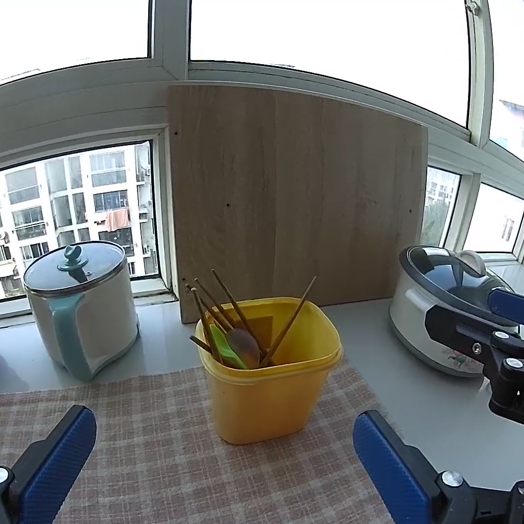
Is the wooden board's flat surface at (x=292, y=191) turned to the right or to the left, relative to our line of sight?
to the right
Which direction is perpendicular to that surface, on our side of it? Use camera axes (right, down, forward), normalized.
x=0.35, y=0.28, z=-0.90
